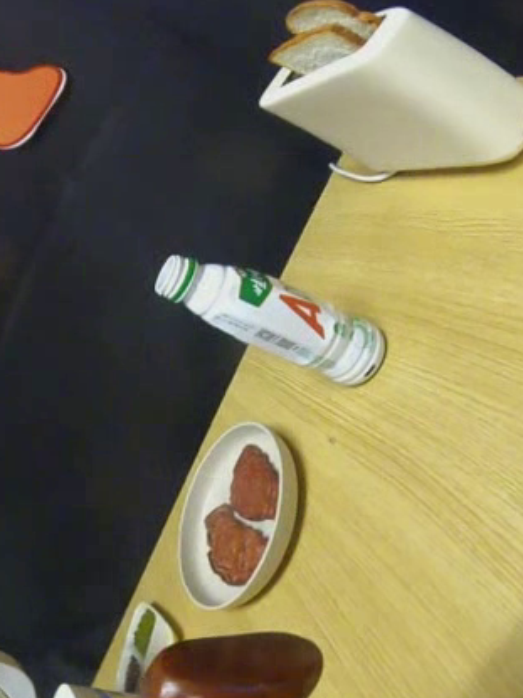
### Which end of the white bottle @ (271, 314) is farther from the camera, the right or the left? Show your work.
Ends: right (378, 365); left (161, 270)
Axis, left to right (right, down, forward): [0.87, 0.41, 0.28]
Result: Right

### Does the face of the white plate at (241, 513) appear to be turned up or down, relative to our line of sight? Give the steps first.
Normal (right, down, forward): [-0.84, -0.32, -0.44]
Result: Up

